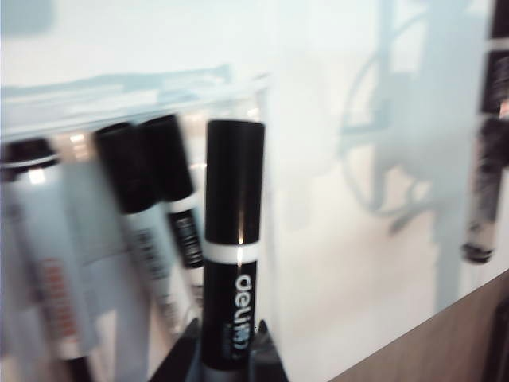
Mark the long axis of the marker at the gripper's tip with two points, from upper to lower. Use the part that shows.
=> (237, 120) and (225, 379)
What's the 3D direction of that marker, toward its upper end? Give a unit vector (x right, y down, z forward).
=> (0.05, -1.00, -0.08)
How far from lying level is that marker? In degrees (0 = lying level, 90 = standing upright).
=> 8 deg.
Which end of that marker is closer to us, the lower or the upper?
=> The upper end.
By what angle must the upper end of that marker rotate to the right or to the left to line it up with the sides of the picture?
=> Turn it to the left by 3 deg.
